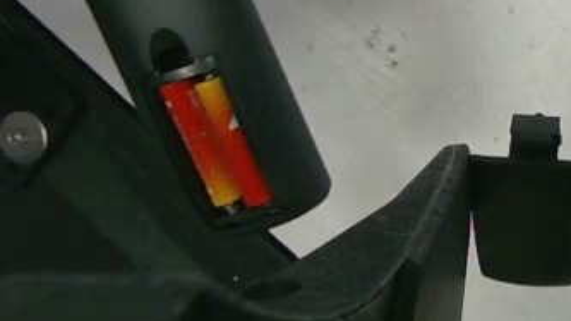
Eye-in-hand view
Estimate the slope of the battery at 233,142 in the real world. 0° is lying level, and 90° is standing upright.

13°.

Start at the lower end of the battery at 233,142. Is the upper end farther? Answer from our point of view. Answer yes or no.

No.

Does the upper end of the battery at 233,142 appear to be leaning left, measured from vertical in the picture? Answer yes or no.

Yes.

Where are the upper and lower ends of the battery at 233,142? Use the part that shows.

205,77 and 260,207

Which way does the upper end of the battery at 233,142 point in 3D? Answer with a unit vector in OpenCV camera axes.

[-0.36, -0.90, -0.23]

